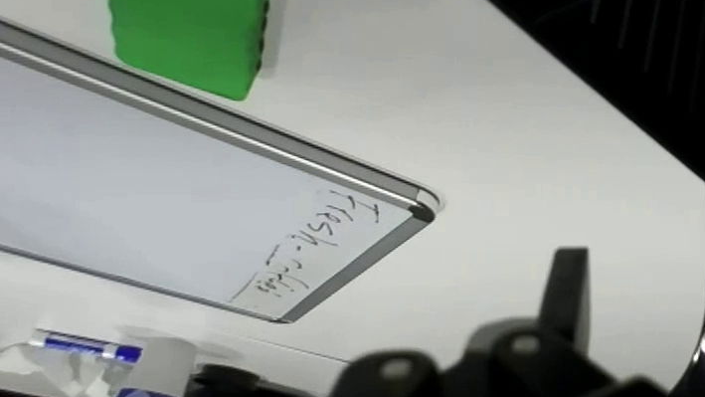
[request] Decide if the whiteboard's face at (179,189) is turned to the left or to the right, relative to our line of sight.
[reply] left
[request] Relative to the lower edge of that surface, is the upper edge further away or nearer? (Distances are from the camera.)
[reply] nearer
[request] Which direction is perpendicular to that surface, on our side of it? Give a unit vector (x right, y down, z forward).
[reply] [-0.27, 0.87, -0.40]
